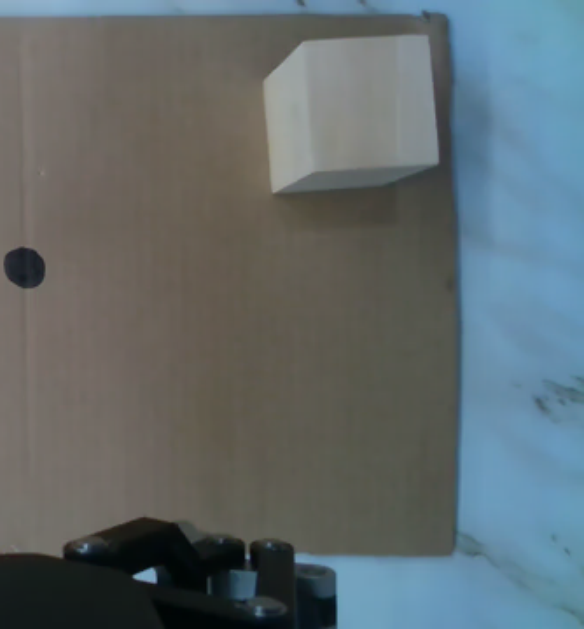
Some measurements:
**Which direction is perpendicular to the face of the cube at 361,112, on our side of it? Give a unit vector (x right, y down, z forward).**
x=0.33, y=-0.01, z=-0.95

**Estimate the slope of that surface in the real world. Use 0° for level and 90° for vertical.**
1°

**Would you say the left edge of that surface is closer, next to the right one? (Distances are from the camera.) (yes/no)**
yes

